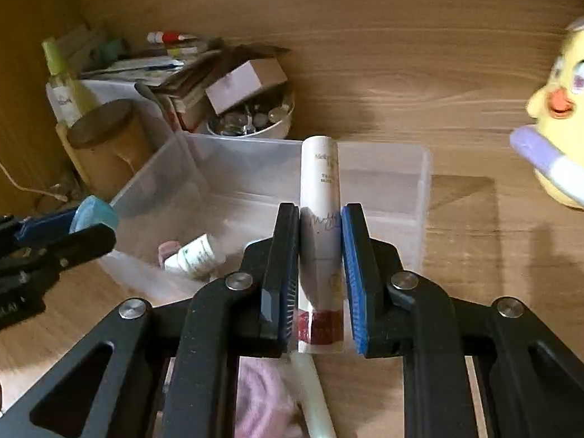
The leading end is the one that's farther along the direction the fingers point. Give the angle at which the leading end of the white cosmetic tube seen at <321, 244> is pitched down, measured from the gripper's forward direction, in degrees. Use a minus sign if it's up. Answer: -41
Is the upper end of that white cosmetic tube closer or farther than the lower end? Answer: farther
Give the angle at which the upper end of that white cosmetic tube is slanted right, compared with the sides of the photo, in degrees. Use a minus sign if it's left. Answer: 0
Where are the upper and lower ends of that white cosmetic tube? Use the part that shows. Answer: <320, 136> and <321, 352>
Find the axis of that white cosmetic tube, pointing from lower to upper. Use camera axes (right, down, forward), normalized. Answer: [0.03, -0.94, 0.33]
